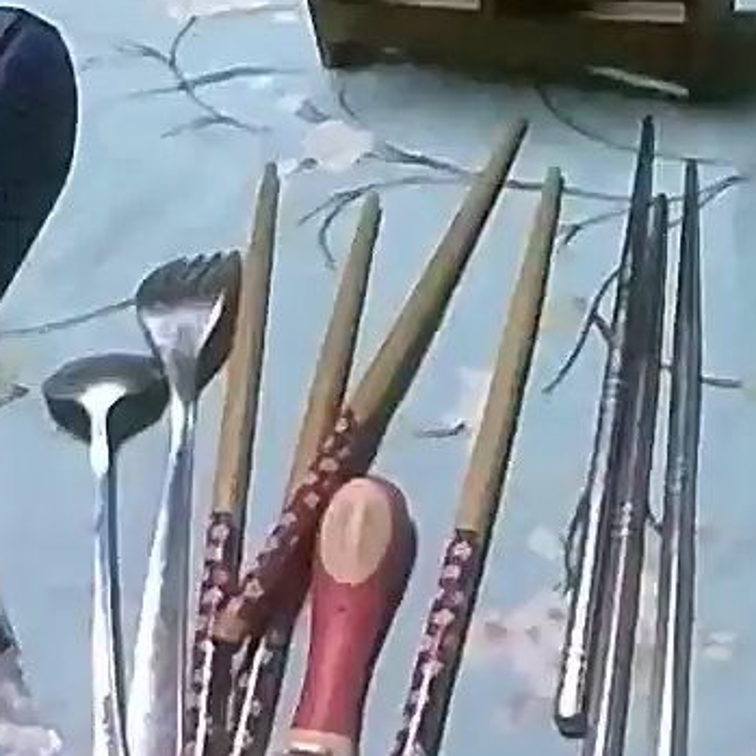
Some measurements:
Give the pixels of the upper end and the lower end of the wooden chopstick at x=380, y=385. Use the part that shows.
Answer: x=525, y=120 and x=233, y=641
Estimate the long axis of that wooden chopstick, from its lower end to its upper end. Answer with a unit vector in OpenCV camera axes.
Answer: (0.38, -0.68, 0.63)
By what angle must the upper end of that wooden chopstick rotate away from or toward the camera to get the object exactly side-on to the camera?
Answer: turn it 41° toward the camera
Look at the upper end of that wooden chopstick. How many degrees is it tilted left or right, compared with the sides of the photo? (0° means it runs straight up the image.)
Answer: 29° right
